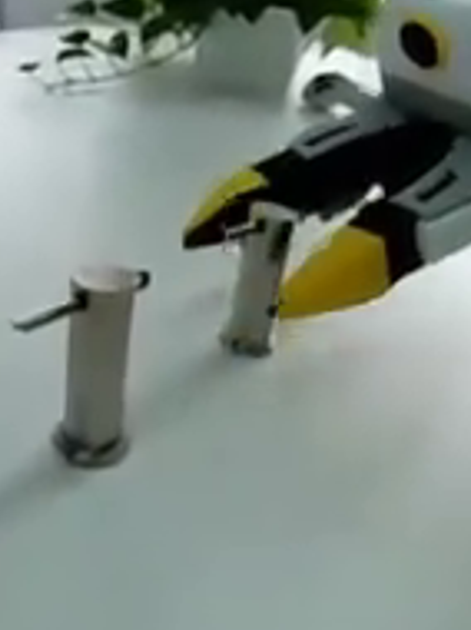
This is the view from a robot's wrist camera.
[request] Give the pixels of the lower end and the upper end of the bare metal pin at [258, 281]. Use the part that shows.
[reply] [243, 355] and [273, 207]
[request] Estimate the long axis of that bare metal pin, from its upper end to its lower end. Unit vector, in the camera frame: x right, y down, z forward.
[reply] (-0.17, 0.89, 0.42)
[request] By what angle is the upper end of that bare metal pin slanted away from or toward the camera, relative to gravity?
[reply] 2 degrees away from the camera
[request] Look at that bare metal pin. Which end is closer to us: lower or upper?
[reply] The upper end
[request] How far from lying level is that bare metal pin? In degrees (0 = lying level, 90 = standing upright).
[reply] 87 degrees
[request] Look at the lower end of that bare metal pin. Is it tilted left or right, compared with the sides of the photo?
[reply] Left
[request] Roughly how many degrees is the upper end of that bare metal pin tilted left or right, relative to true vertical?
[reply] 2 degrees left
